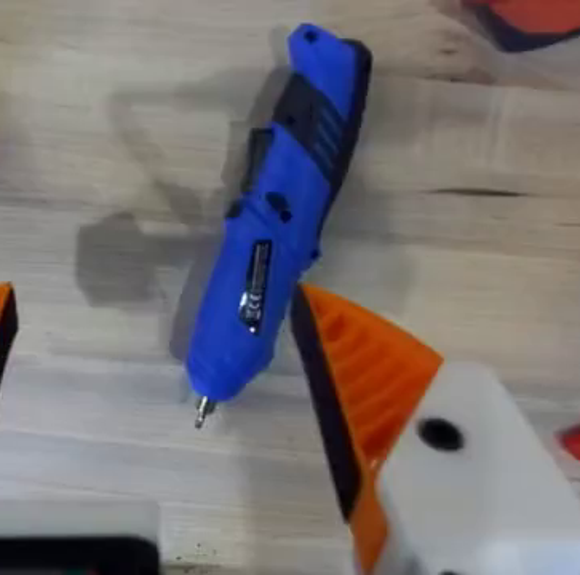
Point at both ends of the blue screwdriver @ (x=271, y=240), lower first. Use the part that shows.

(x=199, y=427) and (x=349, y=35)

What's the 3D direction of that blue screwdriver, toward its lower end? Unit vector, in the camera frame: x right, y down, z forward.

[-0.36, 0.93, 0.12]

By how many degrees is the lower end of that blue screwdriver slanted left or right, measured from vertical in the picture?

21° left

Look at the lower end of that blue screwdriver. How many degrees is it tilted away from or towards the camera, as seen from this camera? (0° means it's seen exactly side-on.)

4° away

